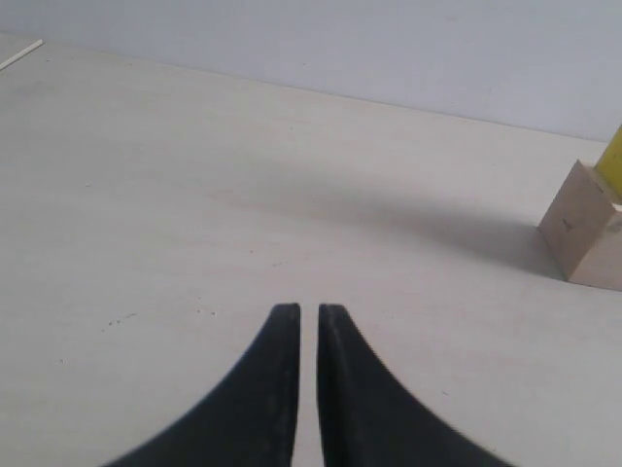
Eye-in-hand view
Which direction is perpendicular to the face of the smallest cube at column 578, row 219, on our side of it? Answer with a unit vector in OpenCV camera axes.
[-0.99, -0.13, -0.07]
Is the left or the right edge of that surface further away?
Left.
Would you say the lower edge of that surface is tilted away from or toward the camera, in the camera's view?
Toward.
